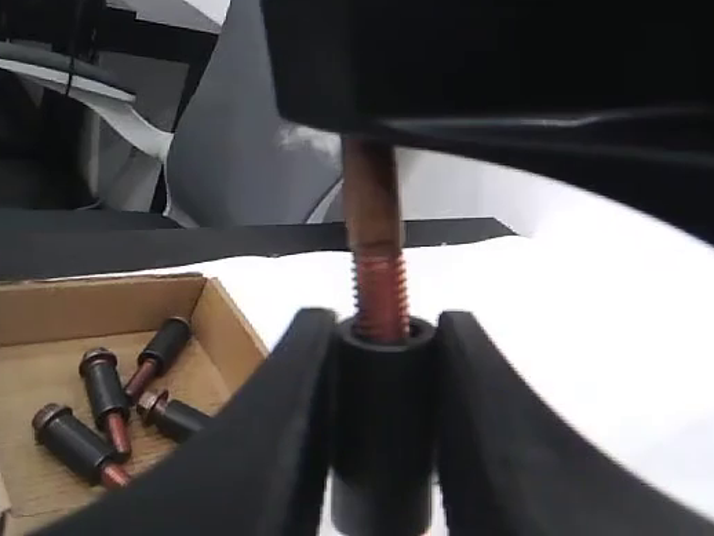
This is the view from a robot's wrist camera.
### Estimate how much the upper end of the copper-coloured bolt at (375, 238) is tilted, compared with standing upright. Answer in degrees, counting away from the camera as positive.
16

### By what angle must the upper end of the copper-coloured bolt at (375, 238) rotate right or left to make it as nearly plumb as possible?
turn it 26 degrees right

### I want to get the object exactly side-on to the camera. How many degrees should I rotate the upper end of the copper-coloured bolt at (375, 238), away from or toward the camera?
turn it 8 degrees away from the camera

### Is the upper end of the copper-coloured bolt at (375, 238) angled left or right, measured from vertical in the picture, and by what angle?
5 degrees left

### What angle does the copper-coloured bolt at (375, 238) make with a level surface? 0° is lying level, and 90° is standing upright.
60 degrees

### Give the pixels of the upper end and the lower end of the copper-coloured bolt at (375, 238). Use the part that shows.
(366, 136) and (384, 343)

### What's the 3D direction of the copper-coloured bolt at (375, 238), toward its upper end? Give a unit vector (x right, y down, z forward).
x=-0.09, y=-0.98, z=-0.17

